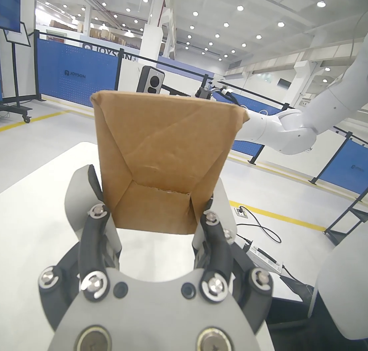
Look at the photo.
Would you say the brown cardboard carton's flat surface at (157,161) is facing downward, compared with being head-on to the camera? yes
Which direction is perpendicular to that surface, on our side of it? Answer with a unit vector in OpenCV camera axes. [0.13, 0.47, -0.87]
